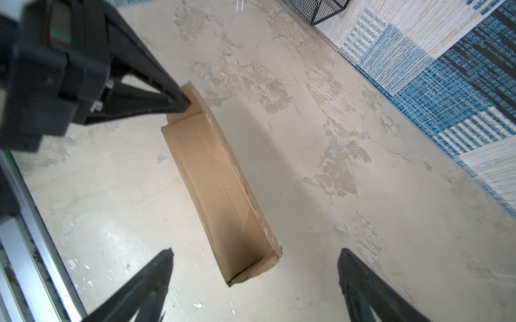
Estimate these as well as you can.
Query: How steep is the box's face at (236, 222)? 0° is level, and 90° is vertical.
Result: 12 degrees
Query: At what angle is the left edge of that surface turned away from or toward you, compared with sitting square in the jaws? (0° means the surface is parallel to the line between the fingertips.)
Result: 3 degrees away from me
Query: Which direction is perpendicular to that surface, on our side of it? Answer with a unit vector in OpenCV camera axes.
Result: [-0.03, -0.32, -0.95]
